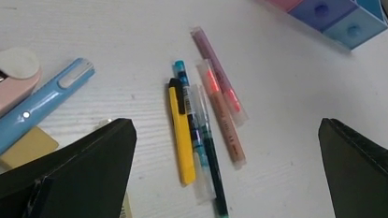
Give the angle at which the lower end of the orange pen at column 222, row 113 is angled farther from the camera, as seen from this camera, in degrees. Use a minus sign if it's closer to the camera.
-14

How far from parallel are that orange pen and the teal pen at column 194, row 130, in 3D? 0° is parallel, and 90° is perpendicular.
8°

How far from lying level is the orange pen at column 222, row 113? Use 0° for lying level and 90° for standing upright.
2°

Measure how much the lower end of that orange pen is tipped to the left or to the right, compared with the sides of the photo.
right by 21°

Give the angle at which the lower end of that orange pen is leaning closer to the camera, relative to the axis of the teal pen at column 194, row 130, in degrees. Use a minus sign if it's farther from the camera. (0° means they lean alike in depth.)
0

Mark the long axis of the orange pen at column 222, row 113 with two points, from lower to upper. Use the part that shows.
column 242, row 166 and column 202, row 61

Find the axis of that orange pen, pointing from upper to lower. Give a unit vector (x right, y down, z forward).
(0.33, 0.90, -0.28)

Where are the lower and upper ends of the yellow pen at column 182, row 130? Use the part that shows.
column 190, row 184 and column 174, row 78

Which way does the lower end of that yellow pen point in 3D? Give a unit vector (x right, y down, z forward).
(0.15, 0.94, -0.32)

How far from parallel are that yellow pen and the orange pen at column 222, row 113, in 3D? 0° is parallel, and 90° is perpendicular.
10°

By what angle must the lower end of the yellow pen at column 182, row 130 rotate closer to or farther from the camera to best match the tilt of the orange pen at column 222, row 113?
turn it farther from the camera by 2°

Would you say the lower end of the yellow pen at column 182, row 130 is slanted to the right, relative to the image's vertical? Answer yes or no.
yes

